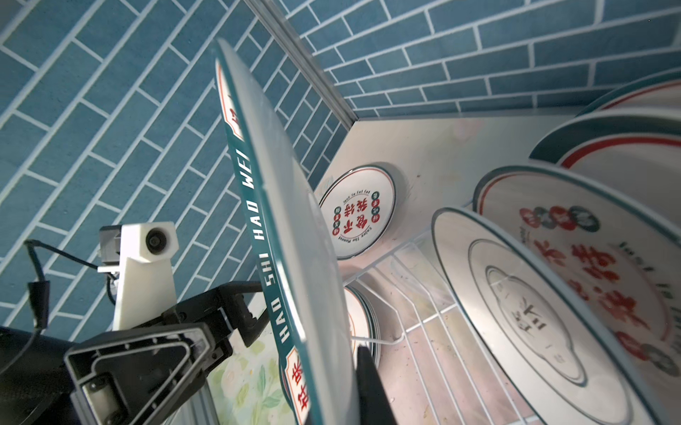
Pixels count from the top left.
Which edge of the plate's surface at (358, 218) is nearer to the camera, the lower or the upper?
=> lower
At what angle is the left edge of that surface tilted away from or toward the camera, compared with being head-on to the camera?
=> 36° away
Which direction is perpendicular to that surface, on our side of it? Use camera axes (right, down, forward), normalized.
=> x=-0.59, y=-0.44, z=-0.68
